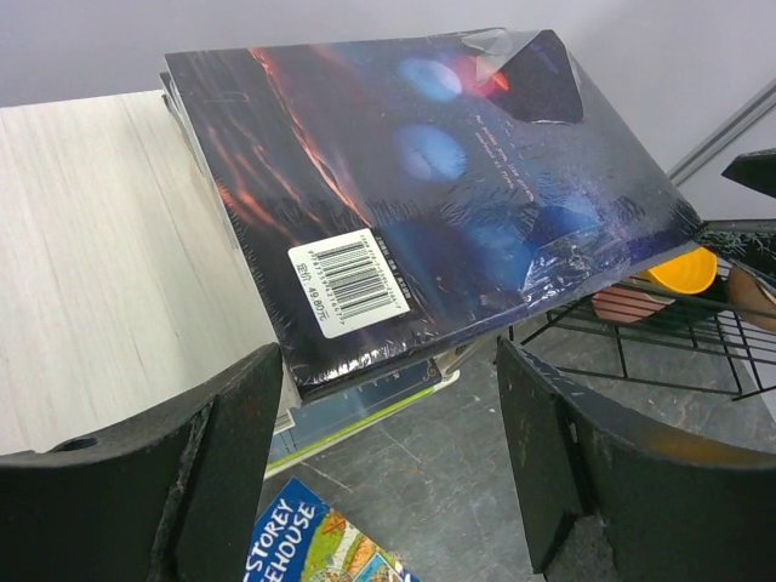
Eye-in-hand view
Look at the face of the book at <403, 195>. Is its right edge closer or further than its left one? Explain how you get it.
Normal (right, down, forward): x=0.26, y=-0.47, z=-0.85
Result: further
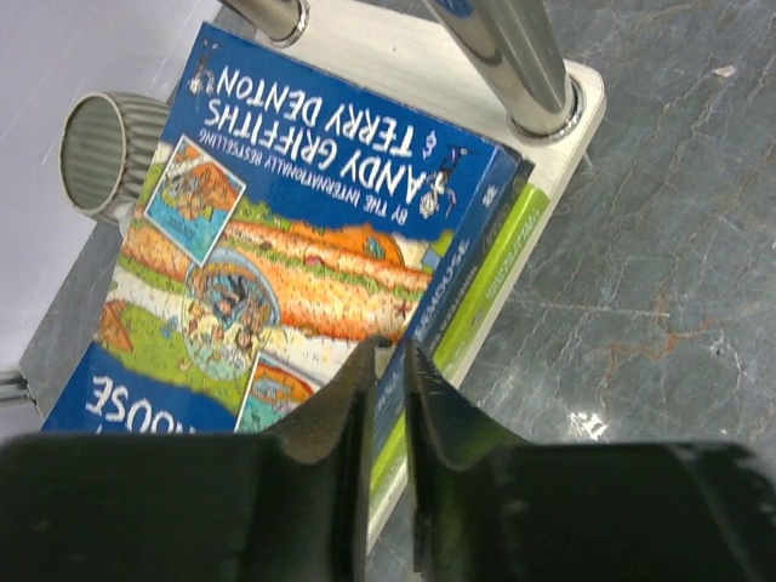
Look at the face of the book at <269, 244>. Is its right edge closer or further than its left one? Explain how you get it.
Normal (right, down, forward): x=-0.42, y=0.02, z=-0.91
Result: closer
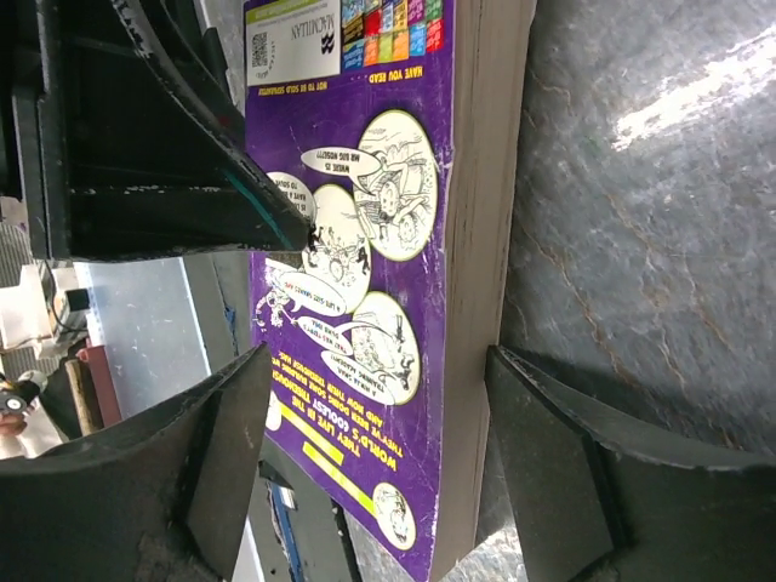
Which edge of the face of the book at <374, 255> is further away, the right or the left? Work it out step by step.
Normal (right, down, forward): x=-0.77, y=0.15, z=-0.62
Result: the left edge
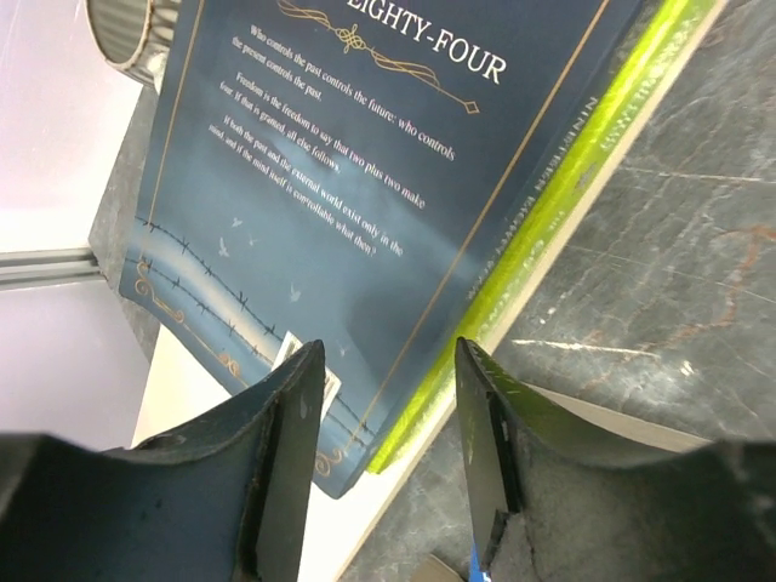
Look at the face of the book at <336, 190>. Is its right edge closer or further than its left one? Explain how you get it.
Normal (right, down, forward): x=-0.53, y=0.20, z=-0.83
Result: closer
